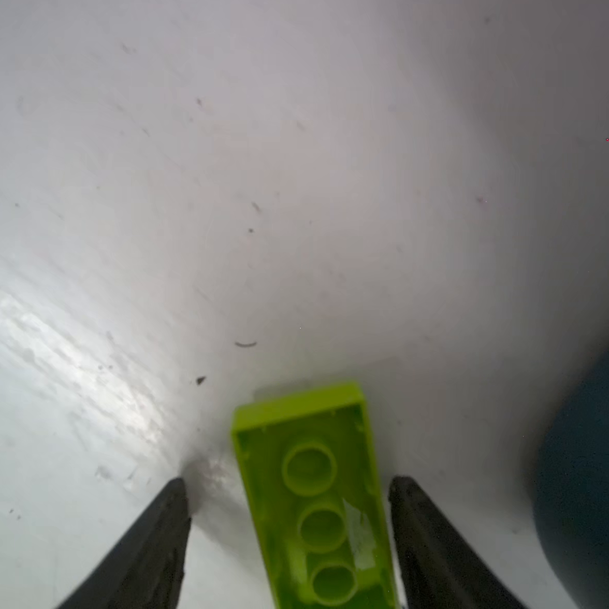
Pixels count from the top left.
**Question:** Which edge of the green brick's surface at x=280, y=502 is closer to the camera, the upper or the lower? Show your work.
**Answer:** Normal (right, down, forward): [0.11, 0.22, -0.97]
Result: The upper edge

